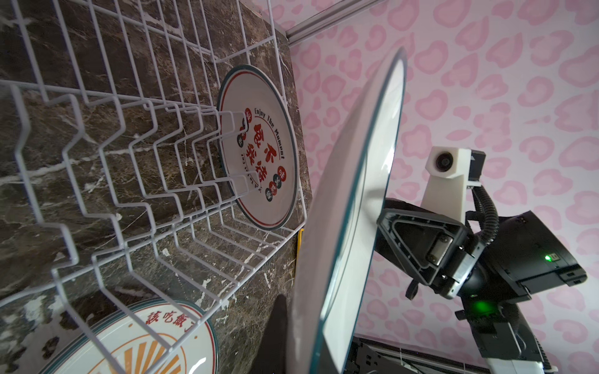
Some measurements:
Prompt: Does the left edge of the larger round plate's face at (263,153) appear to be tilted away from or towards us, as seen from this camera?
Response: away

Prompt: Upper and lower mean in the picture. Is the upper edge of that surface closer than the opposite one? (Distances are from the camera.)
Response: yes

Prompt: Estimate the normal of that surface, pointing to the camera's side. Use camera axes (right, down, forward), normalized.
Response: x=-0.74, y=0.27, z=-0.62

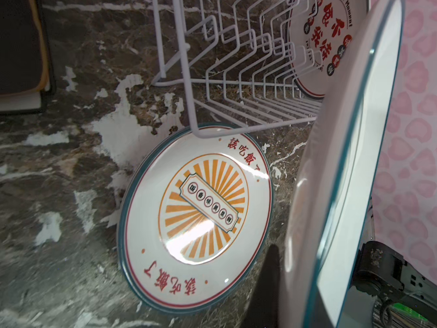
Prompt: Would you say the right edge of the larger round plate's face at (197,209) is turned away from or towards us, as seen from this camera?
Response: away

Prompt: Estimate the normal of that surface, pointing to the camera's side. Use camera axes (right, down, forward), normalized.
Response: x=0.56, y=0.06, z=-0.83

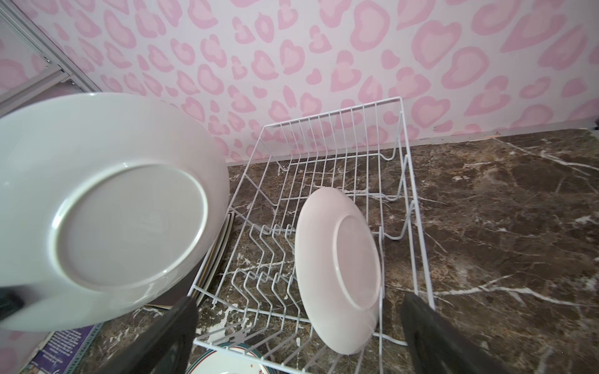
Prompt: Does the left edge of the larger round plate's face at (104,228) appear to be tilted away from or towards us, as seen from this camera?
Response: towards

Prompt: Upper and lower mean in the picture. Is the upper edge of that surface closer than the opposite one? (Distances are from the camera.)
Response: yes

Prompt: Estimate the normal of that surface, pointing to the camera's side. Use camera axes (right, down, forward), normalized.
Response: x=0.73, y=0.34, z=-0.59

